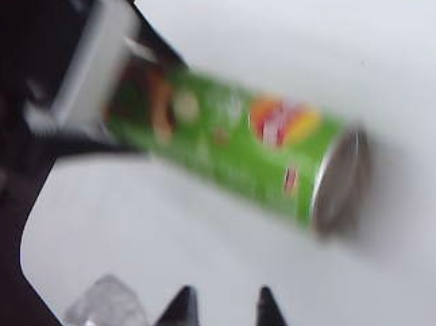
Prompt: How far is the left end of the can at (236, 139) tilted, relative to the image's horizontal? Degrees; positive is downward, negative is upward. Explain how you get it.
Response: Ends: left (115, 90); right (355, 187)
Result: -22

